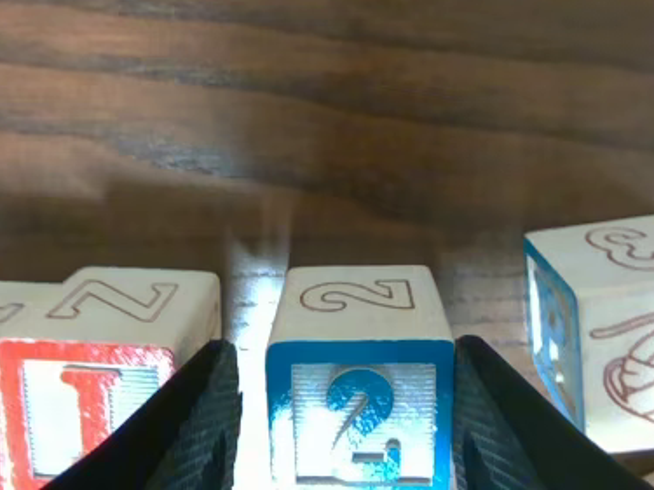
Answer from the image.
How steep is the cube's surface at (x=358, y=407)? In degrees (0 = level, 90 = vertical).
7 degrees
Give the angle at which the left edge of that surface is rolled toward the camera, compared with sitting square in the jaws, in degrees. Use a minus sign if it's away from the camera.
-1
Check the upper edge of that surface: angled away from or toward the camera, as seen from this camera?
toward the camera
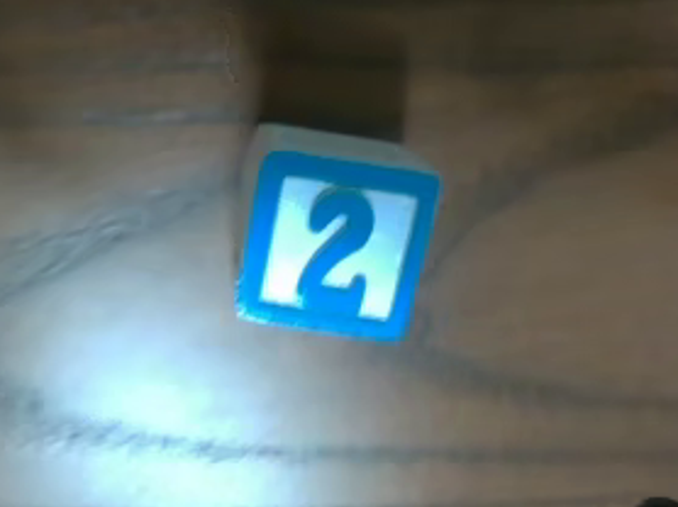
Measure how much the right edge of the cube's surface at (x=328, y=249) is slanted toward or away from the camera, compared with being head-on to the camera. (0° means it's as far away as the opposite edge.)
7 degrees away from the camera
